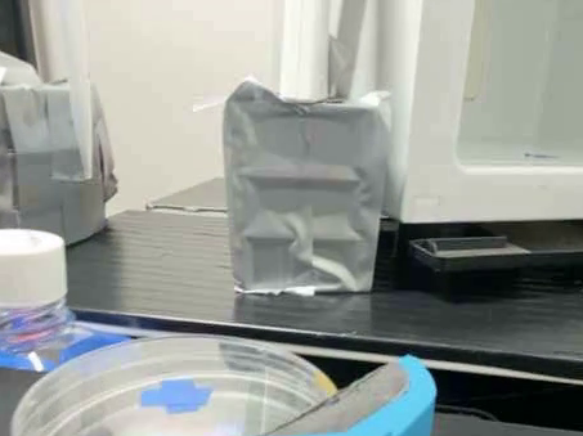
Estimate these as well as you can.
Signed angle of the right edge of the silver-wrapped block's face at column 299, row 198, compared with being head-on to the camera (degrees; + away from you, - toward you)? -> -1
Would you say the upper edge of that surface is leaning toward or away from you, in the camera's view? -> Toward me
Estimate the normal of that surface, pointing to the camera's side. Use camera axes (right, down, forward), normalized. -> [-0.04, 0.22, -0.97]
